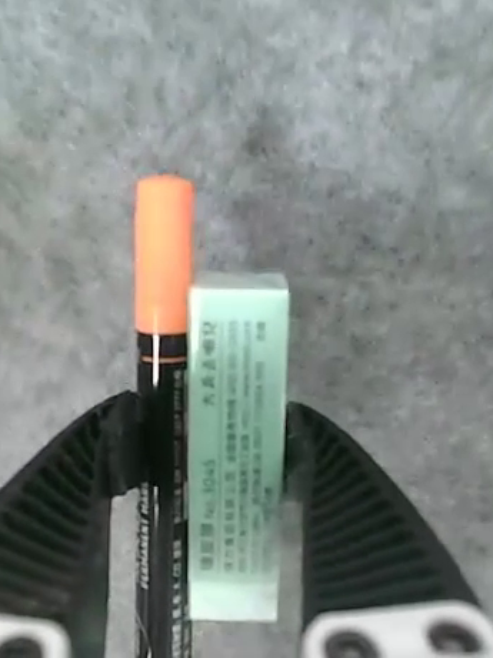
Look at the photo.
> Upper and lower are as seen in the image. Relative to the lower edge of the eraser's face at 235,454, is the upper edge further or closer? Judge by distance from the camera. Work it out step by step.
Normal (right, down, forward): [-0.02, 0.25, -0.97]
Result: Closer.
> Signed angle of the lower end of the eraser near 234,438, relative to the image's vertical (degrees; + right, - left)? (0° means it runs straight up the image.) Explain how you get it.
Ends: lower 234,621; upper 234,273
Result: 0
